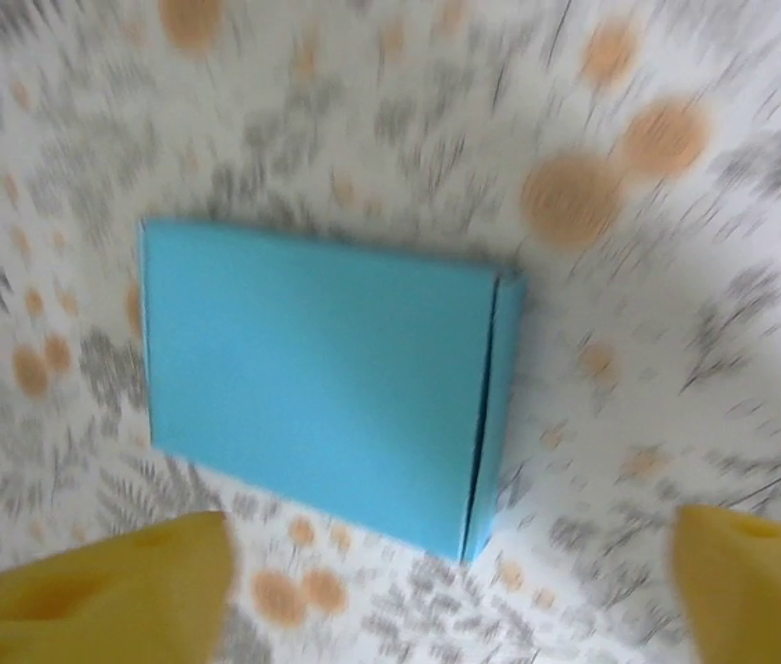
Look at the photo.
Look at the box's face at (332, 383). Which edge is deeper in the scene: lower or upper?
the lower edge
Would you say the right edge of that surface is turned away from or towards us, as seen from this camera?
towards us
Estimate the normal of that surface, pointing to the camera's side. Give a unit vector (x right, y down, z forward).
[-0.48, 0.20, -0.85]
